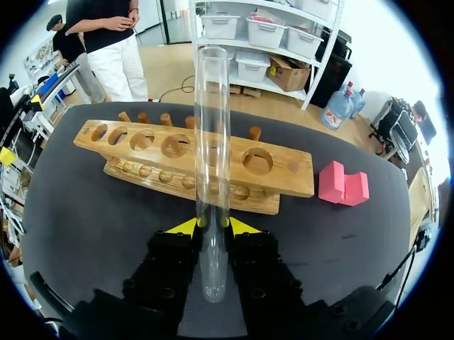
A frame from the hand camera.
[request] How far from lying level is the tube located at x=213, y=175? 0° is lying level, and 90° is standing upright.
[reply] 30 degrees
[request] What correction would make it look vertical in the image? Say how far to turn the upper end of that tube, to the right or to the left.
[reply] turn it to the right by 1 degree
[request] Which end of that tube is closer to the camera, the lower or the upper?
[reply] the upper end
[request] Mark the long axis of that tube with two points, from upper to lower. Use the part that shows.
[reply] x=212, y=46 and x=216, y=302
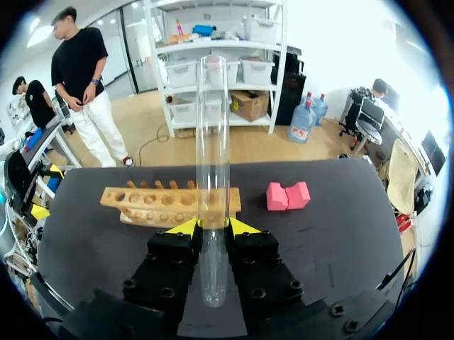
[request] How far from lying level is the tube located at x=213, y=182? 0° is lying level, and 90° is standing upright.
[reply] 38 degrees
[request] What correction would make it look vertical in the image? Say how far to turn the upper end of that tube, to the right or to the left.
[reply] 0 degrees
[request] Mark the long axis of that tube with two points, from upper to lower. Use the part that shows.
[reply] x=214, y=55 and x=214, y=307
